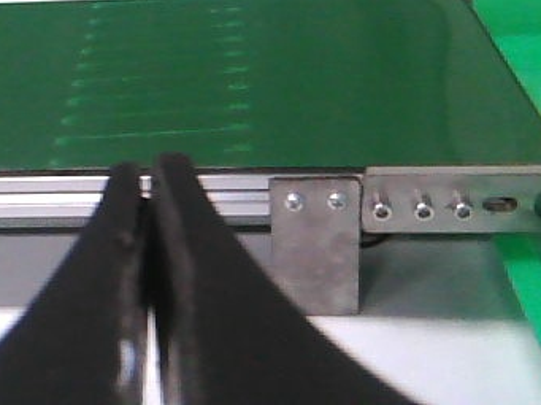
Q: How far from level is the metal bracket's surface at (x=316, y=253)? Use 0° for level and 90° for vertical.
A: 89 degrees
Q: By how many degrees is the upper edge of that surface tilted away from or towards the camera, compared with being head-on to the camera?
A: 45 degrees towards
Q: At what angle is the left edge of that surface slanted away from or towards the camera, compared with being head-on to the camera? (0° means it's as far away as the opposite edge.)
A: 5 degrees towards
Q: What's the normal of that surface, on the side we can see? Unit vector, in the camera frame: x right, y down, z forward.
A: [0.02, 0.66, -0.75]
